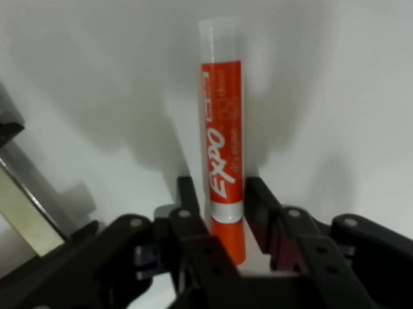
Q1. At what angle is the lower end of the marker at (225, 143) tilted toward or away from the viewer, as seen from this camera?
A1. 20 deg away.

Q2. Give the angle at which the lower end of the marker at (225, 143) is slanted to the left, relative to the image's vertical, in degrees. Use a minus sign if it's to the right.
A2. -1

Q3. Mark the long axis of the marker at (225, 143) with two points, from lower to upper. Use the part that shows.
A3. (227, 264) and (223, 17)

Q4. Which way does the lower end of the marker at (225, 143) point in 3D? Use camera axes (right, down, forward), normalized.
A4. [0.04, 0.94, 0.33]

